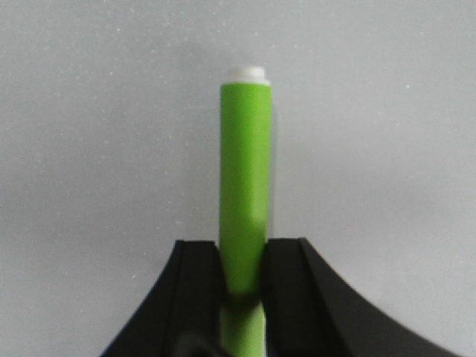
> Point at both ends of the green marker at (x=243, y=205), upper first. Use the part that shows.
(x=246, y=67) and (x=241, y=356)
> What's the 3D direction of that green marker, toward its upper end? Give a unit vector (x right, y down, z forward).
(0.02, -0.98, -0.20)
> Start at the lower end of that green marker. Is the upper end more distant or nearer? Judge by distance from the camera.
Nearer.
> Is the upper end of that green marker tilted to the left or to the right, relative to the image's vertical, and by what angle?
Right by 1°.
